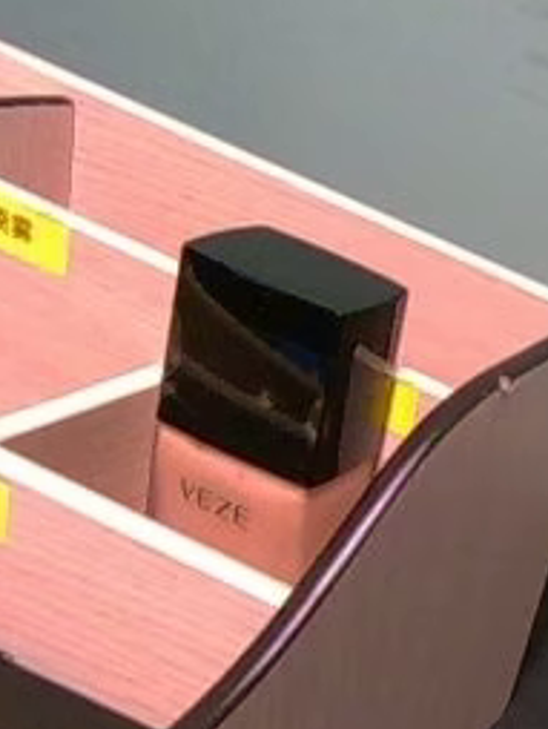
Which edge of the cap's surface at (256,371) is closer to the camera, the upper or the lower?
Upper.
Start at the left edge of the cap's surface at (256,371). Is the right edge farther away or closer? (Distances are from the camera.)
Closer.
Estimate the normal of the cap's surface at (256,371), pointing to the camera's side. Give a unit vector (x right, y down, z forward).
[-0.55, 0.27, -0.79]
